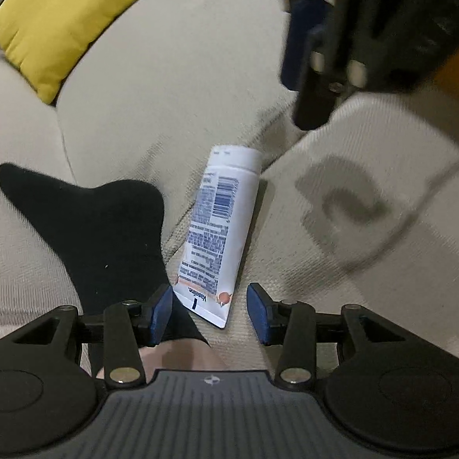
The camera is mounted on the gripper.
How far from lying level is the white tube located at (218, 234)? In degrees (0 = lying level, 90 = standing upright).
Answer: 14 deg
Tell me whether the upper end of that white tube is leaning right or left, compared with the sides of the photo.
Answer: Right
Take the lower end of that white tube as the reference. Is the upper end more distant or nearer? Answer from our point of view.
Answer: Nearer
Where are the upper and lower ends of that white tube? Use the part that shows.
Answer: (241, 146) and (195, 321)
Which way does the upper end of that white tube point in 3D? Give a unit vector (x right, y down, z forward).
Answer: [0.25, -0.96, -0.11]
